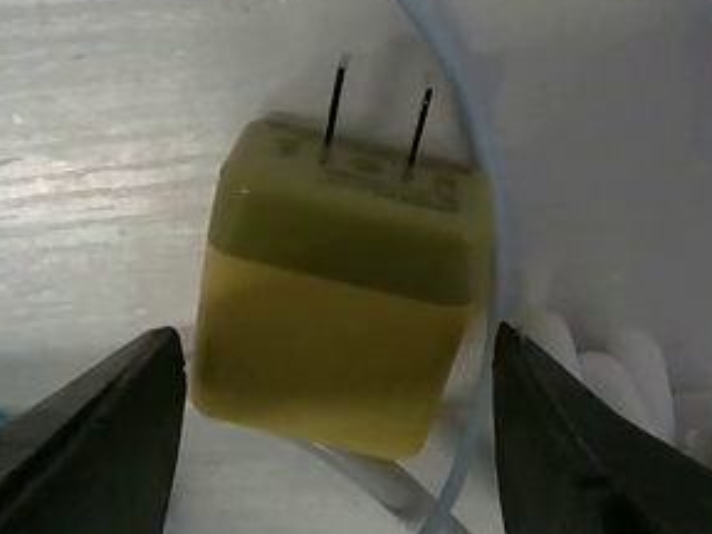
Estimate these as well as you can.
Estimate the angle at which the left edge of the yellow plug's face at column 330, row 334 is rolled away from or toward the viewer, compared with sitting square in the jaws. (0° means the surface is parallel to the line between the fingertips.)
4 degrees away.
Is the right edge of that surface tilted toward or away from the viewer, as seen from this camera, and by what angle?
8 degrees toward.
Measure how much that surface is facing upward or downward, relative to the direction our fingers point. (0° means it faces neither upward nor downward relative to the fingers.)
25 degrees up.
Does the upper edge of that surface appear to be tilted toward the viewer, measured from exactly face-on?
Yes.
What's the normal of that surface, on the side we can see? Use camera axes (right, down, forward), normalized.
(-0.09, 0.45, -0.89)
